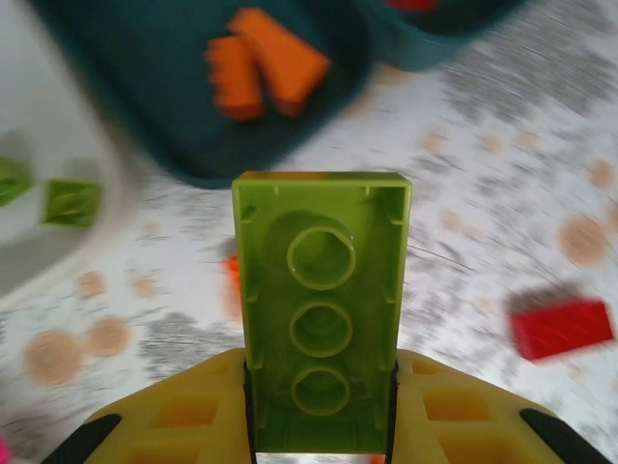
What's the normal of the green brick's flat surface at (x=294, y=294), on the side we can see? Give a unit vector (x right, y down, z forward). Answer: [-0.01, 0.25, -0.97]
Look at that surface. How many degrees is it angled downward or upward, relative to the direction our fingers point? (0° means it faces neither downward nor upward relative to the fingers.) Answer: 11 degrees up
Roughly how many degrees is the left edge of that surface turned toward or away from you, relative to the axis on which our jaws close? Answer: 0 degrees
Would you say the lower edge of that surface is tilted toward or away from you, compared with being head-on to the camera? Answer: away
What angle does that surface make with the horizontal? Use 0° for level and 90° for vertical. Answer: 18 degrees
